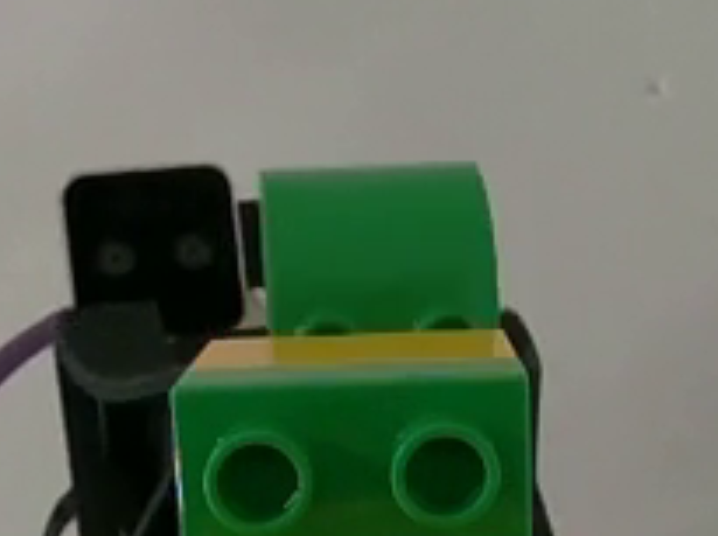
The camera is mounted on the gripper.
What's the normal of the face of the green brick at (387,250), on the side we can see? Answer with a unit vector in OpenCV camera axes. (0.04, -0.33, -0.94)
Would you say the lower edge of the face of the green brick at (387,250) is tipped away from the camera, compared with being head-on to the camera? no
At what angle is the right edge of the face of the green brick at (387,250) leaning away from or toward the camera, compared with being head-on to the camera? away from the camera by 3°
